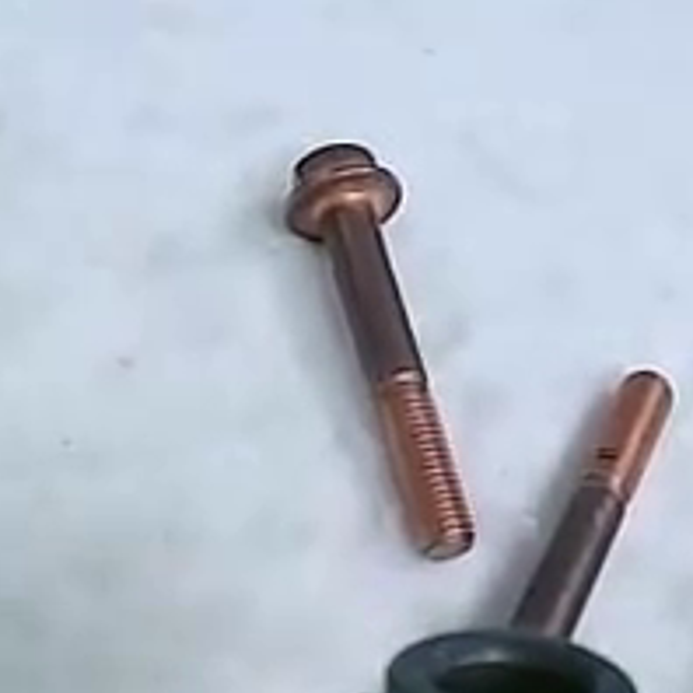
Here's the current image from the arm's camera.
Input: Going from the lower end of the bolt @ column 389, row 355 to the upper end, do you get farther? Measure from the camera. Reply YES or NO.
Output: YES
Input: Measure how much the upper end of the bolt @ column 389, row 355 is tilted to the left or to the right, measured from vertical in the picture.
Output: 17 degrees left
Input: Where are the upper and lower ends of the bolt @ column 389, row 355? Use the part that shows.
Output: column 323, row 146 and column 452, row 557
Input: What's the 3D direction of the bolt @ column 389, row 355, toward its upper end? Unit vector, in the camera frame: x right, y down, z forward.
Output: (-0.24, -0.82, 0.52)
